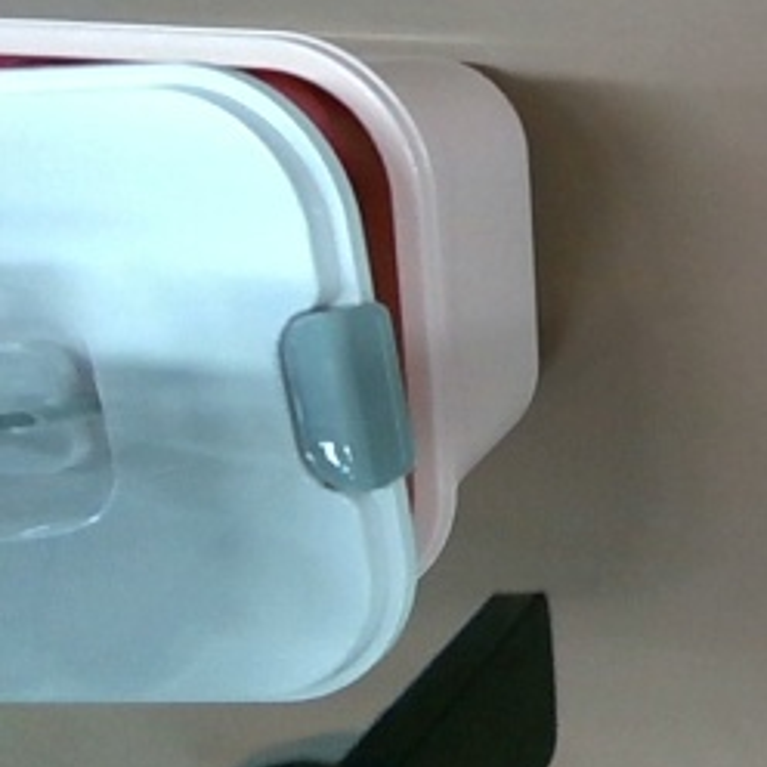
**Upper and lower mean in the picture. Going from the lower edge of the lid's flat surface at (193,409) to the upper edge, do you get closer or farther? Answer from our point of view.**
Closer.

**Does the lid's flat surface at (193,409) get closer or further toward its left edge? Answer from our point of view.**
Further.

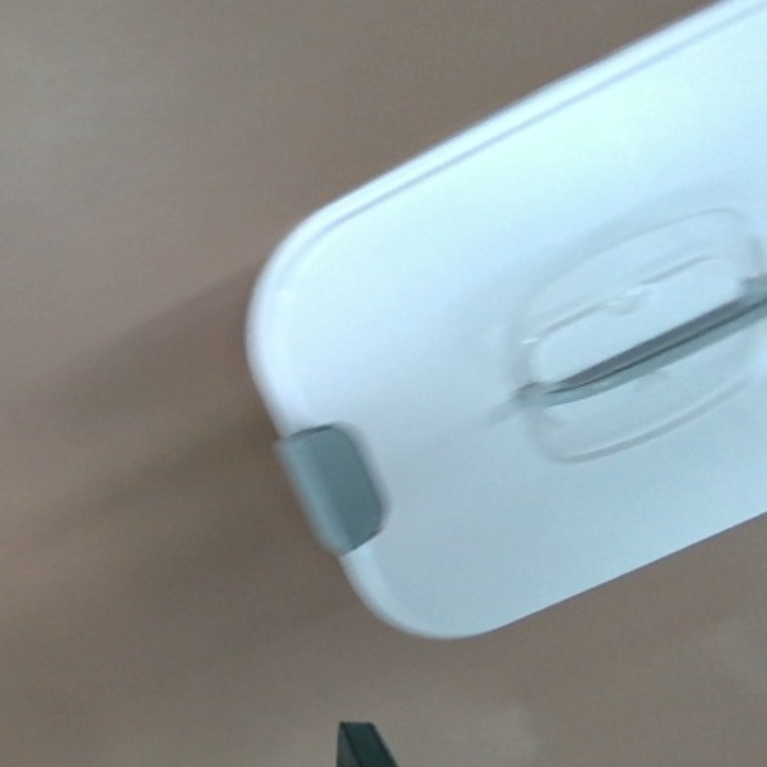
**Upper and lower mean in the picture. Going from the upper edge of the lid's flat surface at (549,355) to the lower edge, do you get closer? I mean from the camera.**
No.

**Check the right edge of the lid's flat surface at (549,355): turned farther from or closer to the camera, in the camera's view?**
Farther.

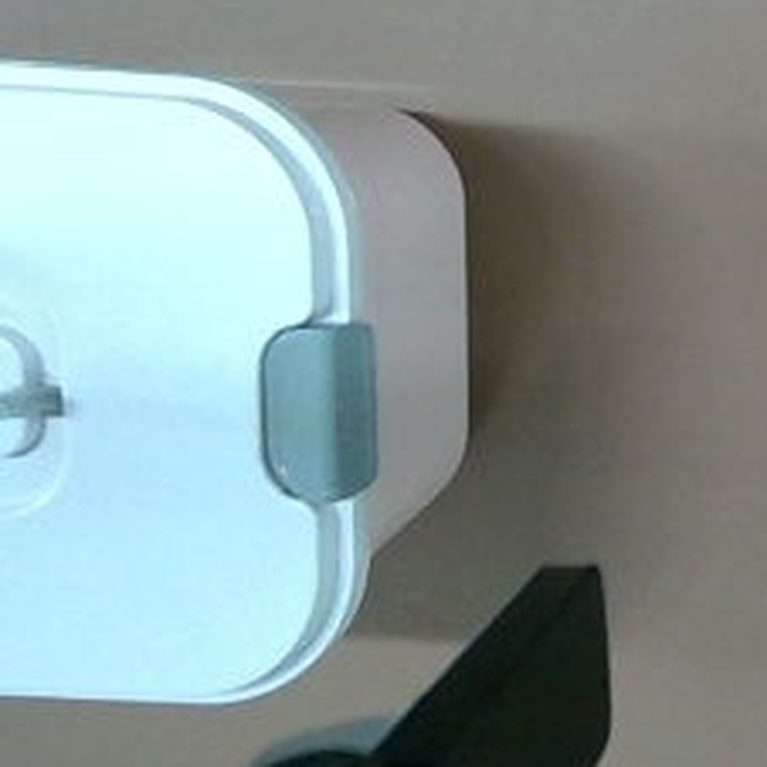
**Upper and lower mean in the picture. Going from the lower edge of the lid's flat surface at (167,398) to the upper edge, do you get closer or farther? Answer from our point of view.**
Closer.

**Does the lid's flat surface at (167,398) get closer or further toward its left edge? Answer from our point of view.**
Further.

